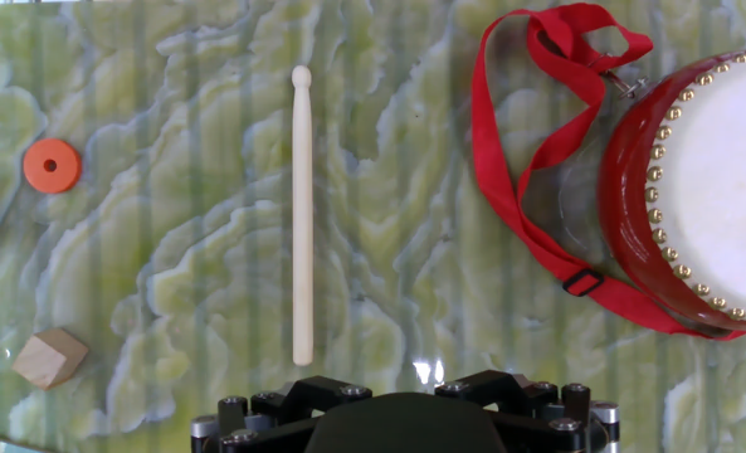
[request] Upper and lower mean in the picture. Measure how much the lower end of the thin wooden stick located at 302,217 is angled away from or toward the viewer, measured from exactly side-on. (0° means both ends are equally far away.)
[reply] 0°.
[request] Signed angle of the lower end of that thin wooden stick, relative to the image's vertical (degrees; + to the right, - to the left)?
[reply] 0
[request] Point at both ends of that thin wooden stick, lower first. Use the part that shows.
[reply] 303,365 and 301,66
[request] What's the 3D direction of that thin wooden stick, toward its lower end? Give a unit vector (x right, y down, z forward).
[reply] [0.00, 1.00, 0.01]
